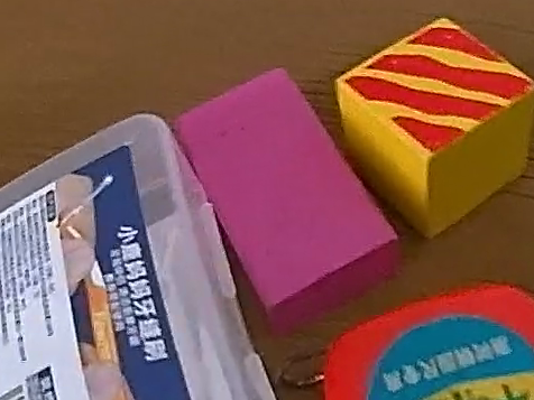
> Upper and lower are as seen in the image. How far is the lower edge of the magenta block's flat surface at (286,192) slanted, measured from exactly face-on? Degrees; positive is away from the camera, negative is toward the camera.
-34
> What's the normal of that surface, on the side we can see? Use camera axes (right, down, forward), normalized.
[-0.20, -0.54, -0.81]
